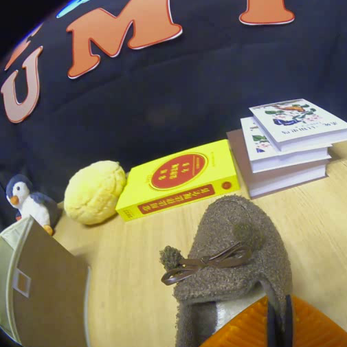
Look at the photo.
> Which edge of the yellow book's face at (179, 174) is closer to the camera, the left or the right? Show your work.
Normal (right, down, forward): x=-0.37, y=-0.78, z=-0.50
Result: the right edge
